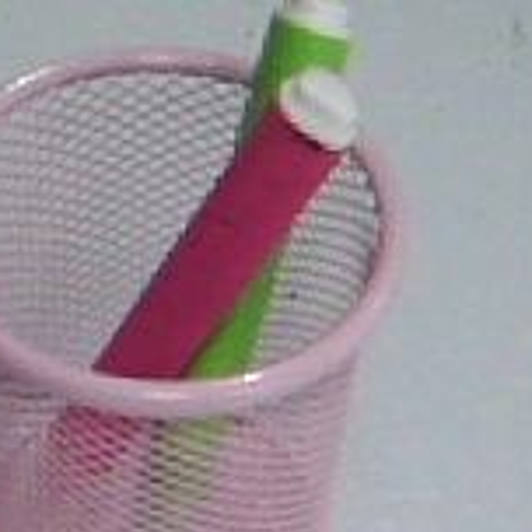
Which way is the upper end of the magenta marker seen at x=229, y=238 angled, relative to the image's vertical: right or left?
Right.

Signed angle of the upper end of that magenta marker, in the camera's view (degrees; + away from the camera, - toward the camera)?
-36

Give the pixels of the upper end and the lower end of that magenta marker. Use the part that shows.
x=340, y=77 and x=123, y=390

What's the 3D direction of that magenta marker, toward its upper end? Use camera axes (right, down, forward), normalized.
[0.50, -0.65, -0.58]

